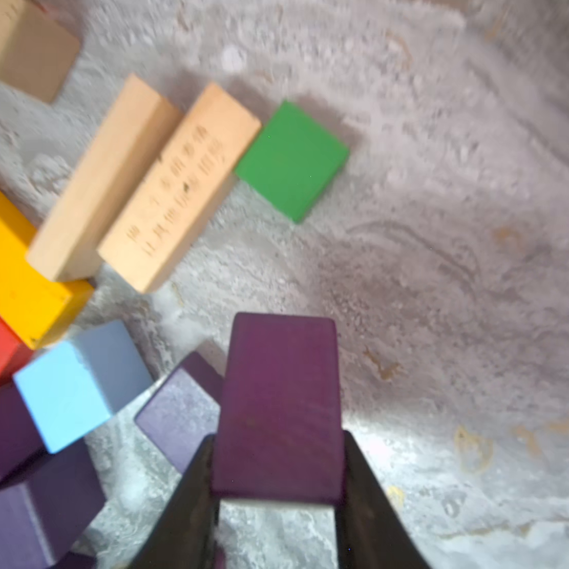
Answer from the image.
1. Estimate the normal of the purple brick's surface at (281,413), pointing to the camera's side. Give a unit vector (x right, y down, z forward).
(0.04, -0.52, -0.85)
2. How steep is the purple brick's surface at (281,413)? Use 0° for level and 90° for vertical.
39 deg
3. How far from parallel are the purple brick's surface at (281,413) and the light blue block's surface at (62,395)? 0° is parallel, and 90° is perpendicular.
39 deg
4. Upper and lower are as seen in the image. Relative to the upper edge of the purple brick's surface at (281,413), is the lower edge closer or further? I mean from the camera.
closer
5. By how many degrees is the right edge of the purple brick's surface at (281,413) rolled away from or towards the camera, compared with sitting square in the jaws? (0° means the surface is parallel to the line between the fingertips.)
away by 1 deg
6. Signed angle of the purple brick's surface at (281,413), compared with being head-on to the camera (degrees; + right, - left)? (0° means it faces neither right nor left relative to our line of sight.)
2
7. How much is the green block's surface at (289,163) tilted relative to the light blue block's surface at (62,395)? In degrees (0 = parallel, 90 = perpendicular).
1 deg
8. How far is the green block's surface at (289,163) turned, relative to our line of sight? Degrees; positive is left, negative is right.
6
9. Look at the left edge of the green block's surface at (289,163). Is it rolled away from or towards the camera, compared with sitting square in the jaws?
away
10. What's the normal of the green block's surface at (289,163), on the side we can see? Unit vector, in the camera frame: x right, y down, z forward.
(-0.12, 0.11, -0.99)
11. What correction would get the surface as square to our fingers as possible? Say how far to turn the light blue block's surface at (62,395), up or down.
turn it down by 24 deg
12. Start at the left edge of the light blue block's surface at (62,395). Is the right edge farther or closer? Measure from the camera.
closer
